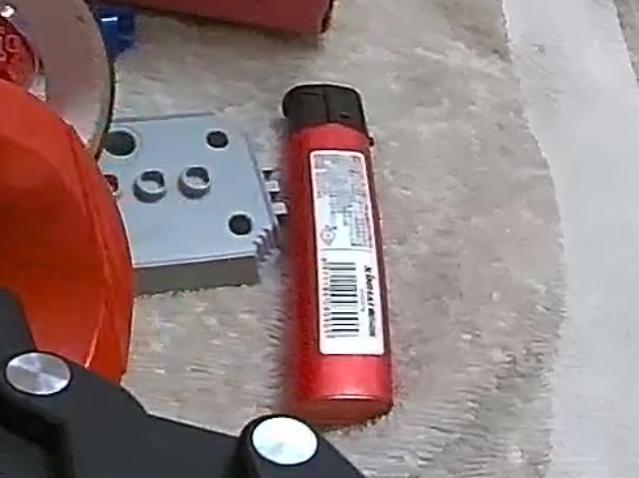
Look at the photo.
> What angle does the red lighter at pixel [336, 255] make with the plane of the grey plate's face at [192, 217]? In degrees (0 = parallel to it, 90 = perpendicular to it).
1 deg
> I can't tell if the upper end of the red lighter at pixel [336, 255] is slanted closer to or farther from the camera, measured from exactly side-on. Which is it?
farther from the camera
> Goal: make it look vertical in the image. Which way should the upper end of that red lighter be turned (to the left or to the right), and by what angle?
turn it 3 deg to the right
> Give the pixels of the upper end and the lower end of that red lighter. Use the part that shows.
[319, 82] and [339, 428]
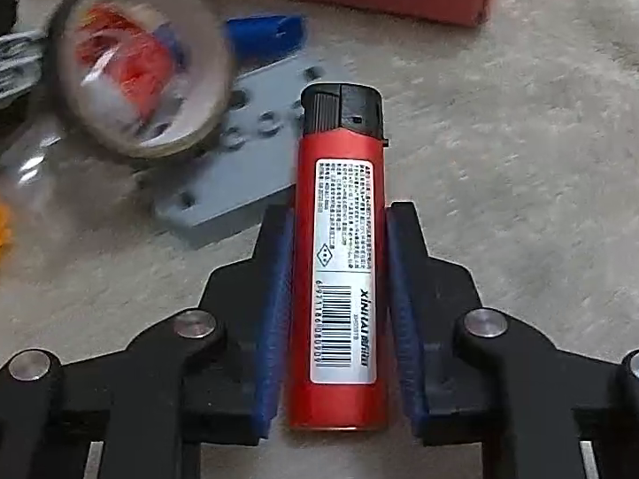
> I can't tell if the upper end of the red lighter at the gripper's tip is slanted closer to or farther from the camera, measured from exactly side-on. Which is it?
farther from the camera
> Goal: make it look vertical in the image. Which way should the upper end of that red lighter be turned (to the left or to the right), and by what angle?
0 deg
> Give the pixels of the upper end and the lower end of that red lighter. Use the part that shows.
[338, 83] and [340, 429]
